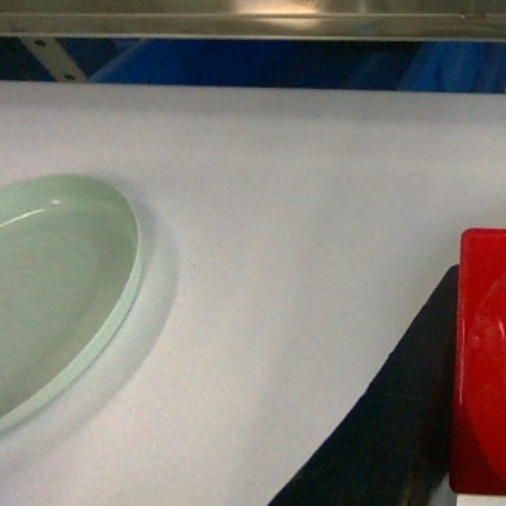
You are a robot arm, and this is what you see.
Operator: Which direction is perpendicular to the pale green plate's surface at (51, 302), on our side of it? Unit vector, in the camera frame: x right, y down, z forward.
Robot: [-0.42, -0.52, -0.74]
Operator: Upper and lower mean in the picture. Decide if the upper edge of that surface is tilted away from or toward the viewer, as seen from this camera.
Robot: away
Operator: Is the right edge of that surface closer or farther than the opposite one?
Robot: closer
